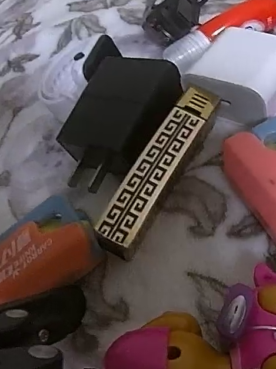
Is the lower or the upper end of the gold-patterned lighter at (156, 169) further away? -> Upper.
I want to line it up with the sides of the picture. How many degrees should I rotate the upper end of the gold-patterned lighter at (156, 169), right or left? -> Turn it left by 33°.
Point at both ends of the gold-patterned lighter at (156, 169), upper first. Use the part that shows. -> (209, 91) and (106, 250)
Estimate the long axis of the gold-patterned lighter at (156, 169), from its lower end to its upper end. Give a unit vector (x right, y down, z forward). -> [0.50, -0.80, 0.34]
